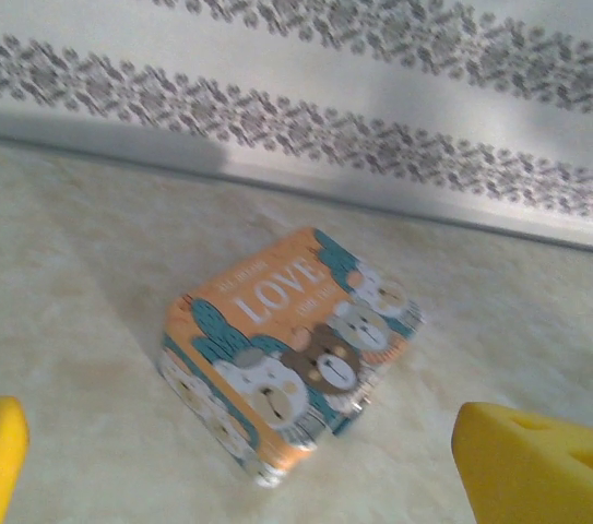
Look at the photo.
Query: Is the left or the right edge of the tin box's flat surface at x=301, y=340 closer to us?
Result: The left edge.
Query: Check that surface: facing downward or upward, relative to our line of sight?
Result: Upward.
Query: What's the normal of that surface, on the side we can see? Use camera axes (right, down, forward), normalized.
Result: [0.31, -0.69, -0.65]
